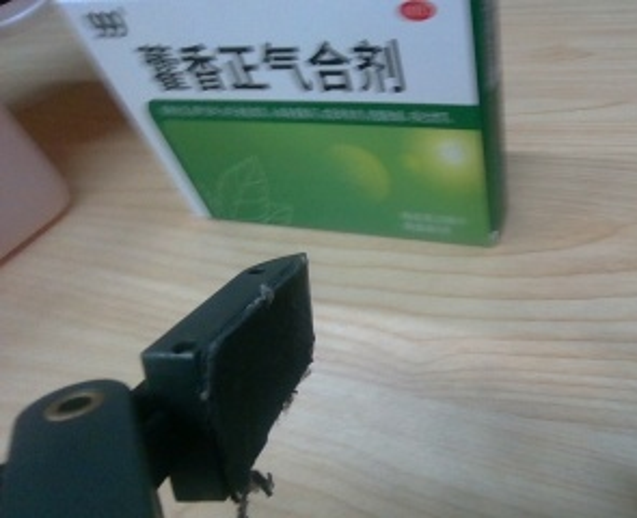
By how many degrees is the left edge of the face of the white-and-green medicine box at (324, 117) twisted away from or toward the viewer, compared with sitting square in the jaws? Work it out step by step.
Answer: Normal (right, down, forward): (-0.42, 0.68, -0.61)
Line between the fingertips: (0.96, 0.01, -0.28)
Result: Away from the viewer by 13 degrees
